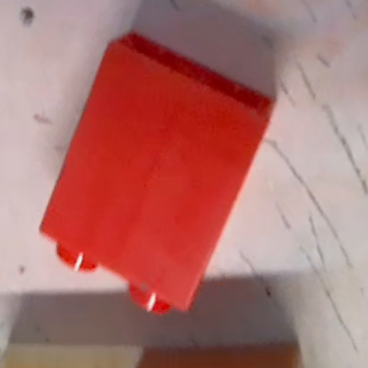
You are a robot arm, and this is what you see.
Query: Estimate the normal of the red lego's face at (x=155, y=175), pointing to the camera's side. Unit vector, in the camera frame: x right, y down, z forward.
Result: (-0.17, 0.29, -0.94)
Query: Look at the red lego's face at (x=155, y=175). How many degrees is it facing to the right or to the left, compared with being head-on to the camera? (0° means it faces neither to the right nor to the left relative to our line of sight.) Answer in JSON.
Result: {"direction": "left", "degrees": 12}
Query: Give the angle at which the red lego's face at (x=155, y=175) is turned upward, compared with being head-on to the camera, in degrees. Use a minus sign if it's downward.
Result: -17
